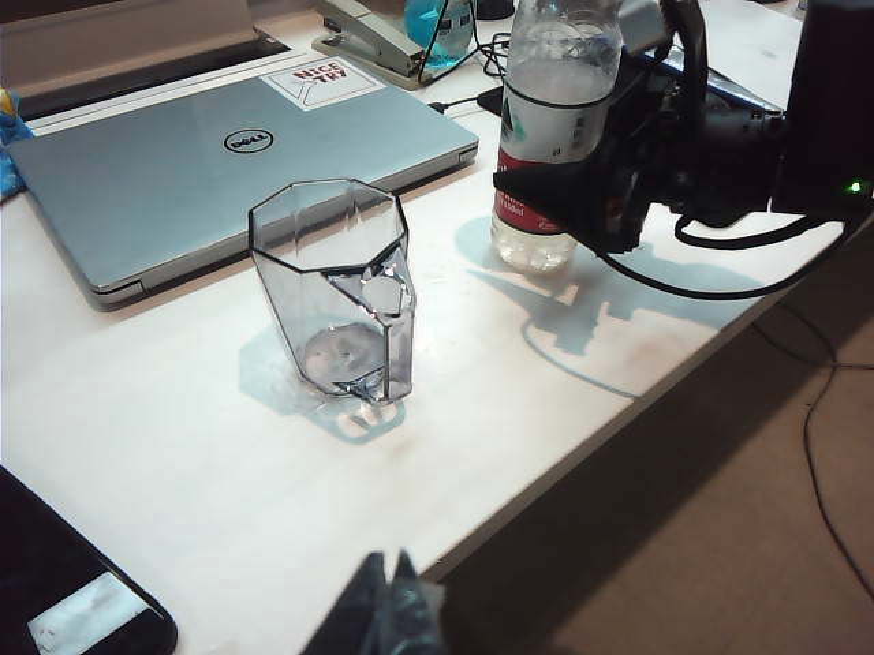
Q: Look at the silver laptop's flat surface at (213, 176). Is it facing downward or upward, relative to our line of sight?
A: Upward
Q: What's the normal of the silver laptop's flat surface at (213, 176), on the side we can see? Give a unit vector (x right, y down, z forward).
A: [0.01, -0.70, -0.71]
